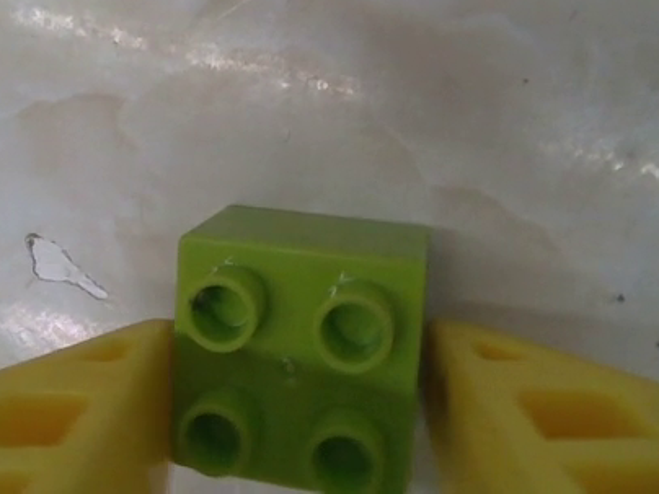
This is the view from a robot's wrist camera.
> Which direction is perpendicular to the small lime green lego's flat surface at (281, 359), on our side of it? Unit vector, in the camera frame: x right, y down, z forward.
[-0.14, 0.24, -0.96]
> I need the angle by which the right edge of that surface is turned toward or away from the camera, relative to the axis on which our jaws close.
toward by 11°
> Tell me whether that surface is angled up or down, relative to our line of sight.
down
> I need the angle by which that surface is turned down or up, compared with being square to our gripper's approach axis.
up by 24°
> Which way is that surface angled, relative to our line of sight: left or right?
left
